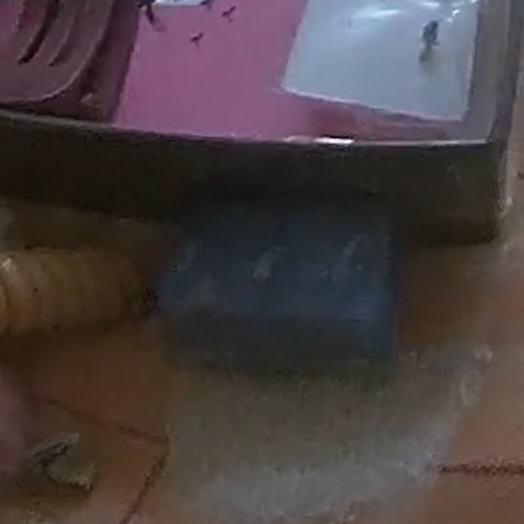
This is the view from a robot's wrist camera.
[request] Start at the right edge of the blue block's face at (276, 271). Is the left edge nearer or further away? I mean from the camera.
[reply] Further away.
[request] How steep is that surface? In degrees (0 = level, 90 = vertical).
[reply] 4°.
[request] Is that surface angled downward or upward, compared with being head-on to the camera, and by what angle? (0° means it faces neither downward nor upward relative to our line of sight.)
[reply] 29° up.
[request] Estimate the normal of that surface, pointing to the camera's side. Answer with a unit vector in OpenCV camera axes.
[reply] (-0.17, -0.48, -0.86)
